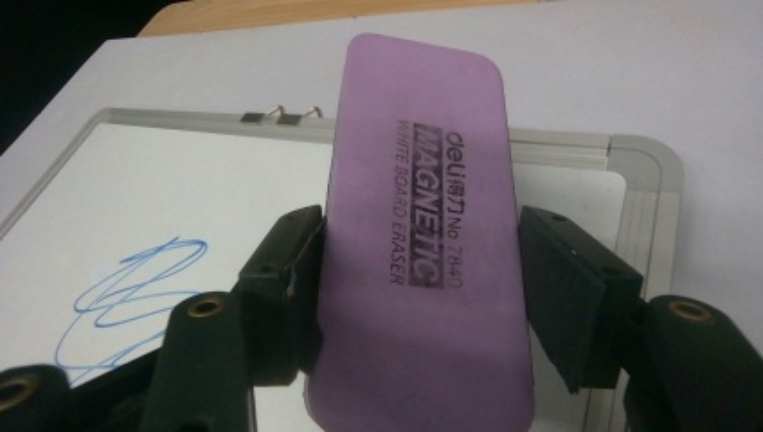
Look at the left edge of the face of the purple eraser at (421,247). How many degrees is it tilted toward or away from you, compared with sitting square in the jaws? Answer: toward by 5°
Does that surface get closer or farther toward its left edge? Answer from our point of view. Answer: closer
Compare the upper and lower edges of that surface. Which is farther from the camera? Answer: upper
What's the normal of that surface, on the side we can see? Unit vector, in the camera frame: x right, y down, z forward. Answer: x=0.10, y=-0.37, z=-0.92
